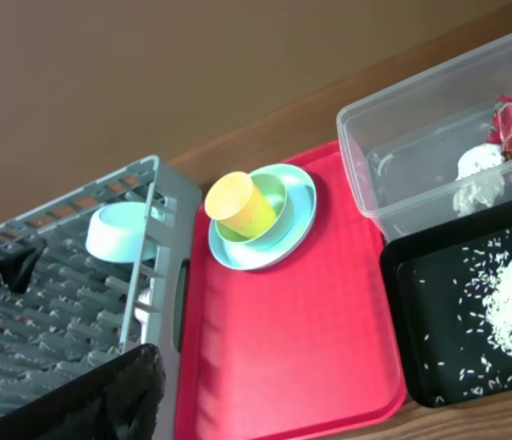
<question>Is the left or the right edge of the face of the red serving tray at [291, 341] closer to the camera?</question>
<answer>The right edge</answer>
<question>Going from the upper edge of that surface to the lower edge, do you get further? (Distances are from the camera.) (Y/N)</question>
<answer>N</answer>
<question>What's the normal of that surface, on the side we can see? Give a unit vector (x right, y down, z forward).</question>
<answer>x=-0.53, y=-0.51, z=-0.68</answer>
